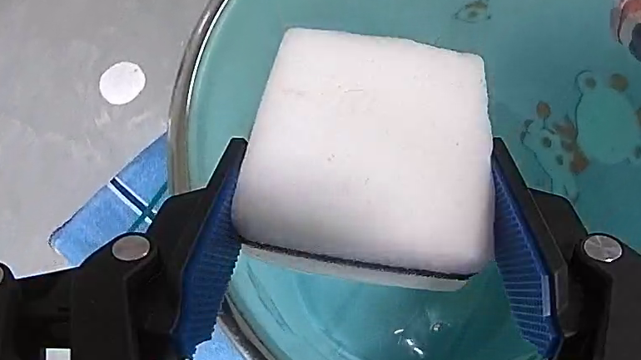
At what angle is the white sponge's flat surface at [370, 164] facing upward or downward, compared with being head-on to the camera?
Up by 29°

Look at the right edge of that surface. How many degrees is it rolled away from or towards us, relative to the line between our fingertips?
Away by 3°

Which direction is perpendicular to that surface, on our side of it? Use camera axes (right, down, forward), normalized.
x=0.01, y=-0.45, z=-0.89

